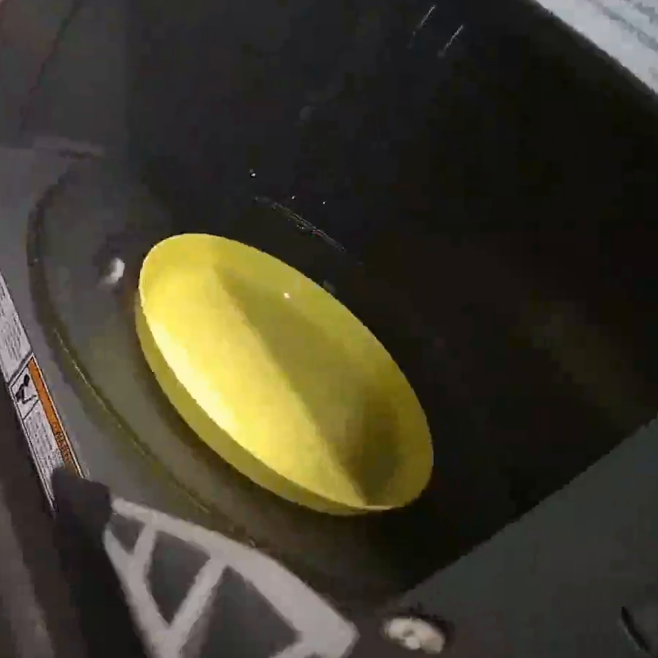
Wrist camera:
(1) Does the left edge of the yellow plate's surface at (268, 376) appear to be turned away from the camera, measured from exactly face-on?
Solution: Nope.
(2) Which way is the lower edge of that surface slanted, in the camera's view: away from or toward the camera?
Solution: Toward.
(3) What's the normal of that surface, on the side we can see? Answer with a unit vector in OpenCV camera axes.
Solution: [0.66, -0.66, -0.37]
